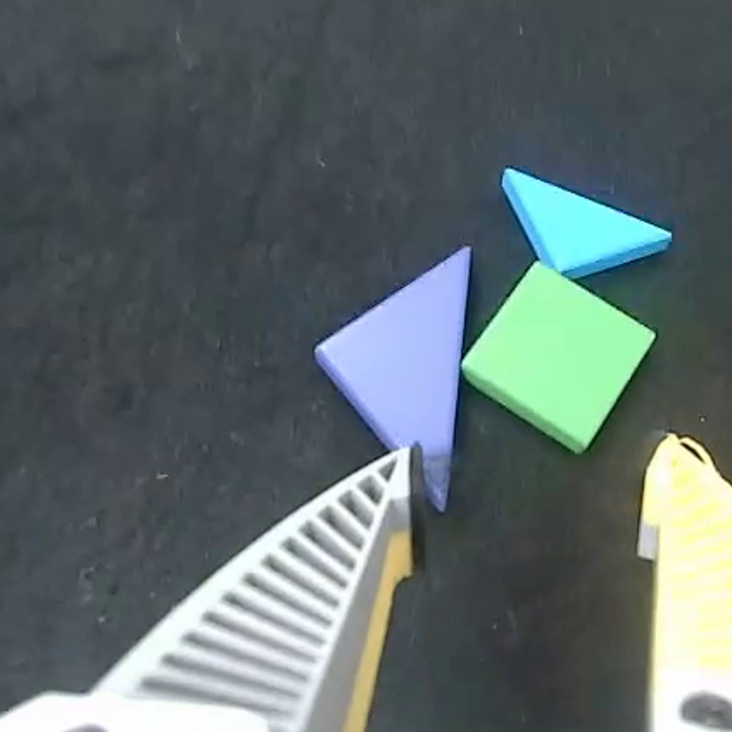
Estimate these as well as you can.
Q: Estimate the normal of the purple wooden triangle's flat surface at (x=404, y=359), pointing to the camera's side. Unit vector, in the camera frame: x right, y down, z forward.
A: x=-0.02, y=-0.35, z=-0.94
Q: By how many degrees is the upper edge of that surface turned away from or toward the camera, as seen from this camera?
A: away by 21°
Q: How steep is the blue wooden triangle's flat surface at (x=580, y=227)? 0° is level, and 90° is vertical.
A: 0°
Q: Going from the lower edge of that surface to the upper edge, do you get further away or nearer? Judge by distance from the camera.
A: further away
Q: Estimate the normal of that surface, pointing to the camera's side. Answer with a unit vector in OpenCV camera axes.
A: x=-0.04, y=-0.37, z=-0.93
